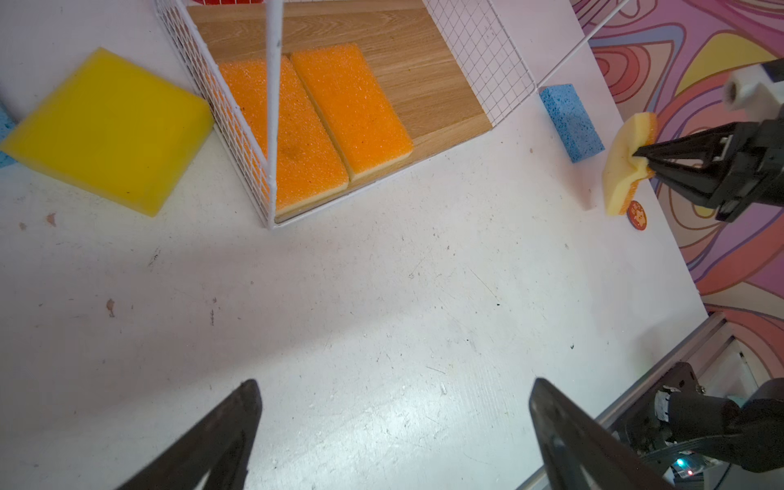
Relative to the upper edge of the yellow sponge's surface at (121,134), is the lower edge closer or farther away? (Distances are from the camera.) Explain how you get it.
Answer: Normal (right, down, forward): [0.35, -0.26, -0.90]
Result: closer
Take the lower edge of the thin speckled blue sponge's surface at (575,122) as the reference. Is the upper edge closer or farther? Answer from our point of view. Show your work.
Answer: Normal (right, down, forward): [0.38, -0.25, -0.89]
Result: farther
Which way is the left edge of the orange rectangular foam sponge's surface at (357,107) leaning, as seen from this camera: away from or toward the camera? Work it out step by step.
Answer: Normal (right, down, forward): [0.40, -0.25, -0.89]
Result: toward
